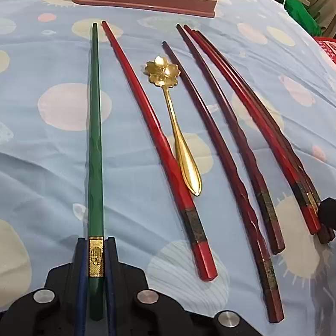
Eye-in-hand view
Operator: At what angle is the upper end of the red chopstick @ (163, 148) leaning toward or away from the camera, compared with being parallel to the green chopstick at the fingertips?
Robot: 6° toward.
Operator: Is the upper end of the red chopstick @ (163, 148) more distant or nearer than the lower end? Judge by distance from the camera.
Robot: More distant.
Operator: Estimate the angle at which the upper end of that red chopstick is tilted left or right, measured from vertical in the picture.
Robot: 23° left.
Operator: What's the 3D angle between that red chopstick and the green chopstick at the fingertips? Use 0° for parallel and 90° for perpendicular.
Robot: 12°.
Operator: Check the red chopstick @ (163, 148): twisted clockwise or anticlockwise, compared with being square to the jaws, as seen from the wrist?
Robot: Anticlockwise.
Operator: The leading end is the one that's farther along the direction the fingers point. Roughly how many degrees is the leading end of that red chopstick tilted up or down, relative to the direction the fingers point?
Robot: 46° up.
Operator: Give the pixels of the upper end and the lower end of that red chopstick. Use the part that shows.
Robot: (102, 21) and (210, 280)
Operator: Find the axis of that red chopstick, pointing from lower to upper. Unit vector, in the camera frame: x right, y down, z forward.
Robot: (-0.34, -0.84, 0.42)
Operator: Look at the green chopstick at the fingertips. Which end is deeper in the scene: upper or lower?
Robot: Upper.
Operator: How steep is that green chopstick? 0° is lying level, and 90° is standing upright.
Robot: 2°.
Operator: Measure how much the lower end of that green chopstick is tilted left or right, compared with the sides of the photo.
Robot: 1° right.
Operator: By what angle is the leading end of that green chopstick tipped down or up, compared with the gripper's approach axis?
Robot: 44° up.
